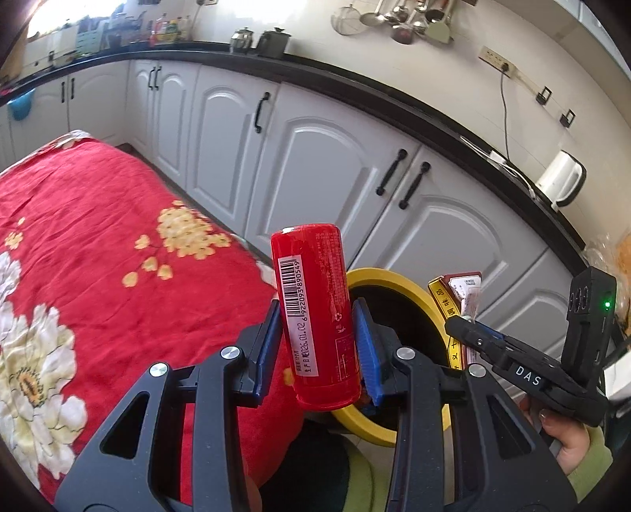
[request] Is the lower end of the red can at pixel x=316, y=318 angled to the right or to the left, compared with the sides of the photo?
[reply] To the right
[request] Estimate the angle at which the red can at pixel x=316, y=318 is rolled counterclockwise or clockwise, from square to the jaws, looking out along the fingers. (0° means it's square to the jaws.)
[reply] Counterclockwise by 9°
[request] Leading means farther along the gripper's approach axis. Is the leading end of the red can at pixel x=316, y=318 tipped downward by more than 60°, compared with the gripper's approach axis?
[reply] Nope
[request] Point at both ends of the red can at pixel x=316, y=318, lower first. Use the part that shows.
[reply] x=331, y=410 and x=302, y=225
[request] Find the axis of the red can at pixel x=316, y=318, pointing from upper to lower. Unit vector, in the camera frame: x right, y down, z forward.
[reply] [0.15, 0.99, -0.05]
